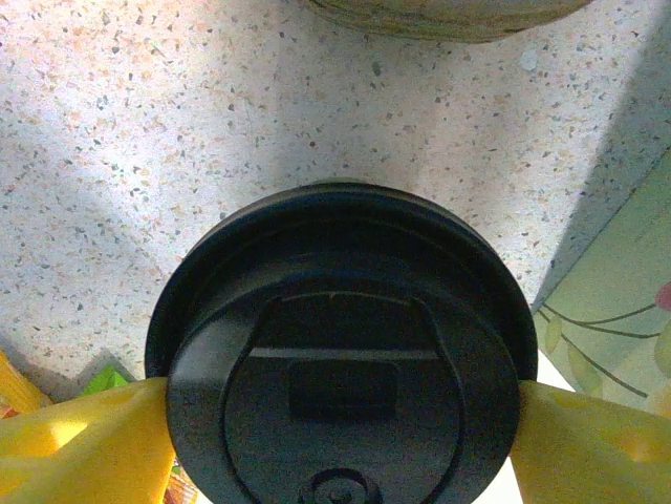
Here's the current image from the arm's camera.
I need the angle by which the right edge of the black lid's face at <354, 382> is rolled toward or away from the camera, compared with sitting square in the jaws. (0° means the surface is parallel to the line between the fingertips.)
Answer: Away from the camera by 1 degree.
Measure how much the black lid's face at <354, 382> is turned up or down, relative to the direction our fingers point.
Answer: Up by 12 degrees.
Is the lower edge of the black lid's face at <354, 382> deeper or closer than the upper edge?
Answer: Deeper.
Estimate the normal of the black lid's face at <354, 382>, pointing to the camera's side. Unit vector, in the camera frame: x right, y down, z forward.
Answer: x=-0.01, y=0.26, z=-0.97
